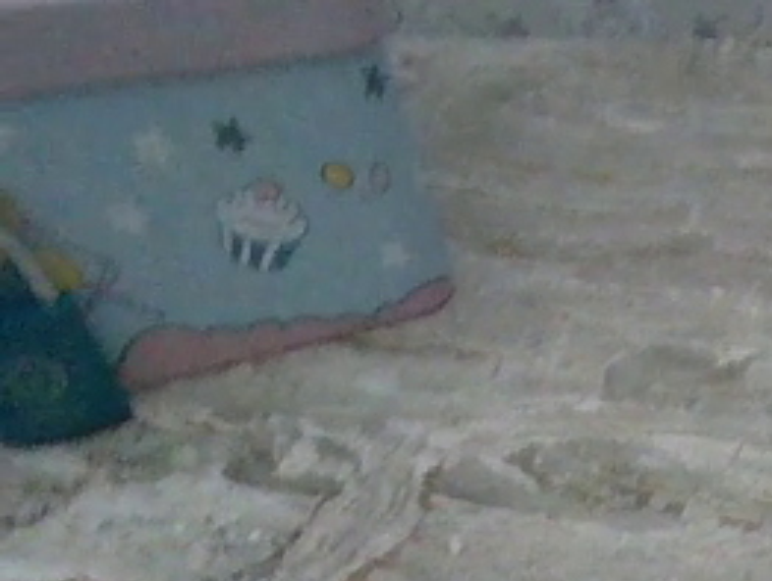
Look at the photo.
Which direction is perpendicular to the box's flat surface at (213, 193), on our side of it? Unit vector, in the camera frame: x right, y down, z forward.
(0.23, 0.33, -0.91)
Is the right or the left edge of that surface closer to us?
left
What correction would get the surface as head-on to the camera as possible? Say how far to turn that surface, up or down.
turn it 16° up
